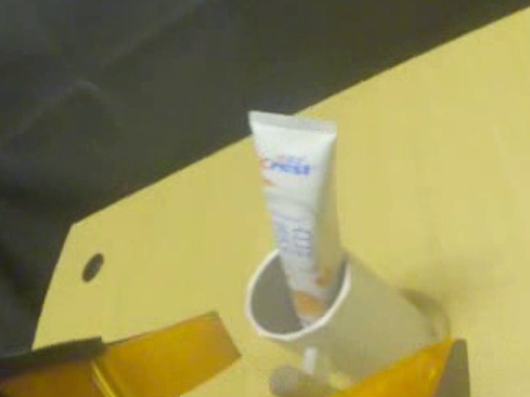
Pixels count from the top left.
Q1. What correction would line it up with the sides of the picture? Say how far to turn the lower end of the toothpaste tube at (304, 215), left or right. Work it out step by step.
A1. Ends: lower (324, 321); upper (291, 109)
Result: Turn it 9° left.

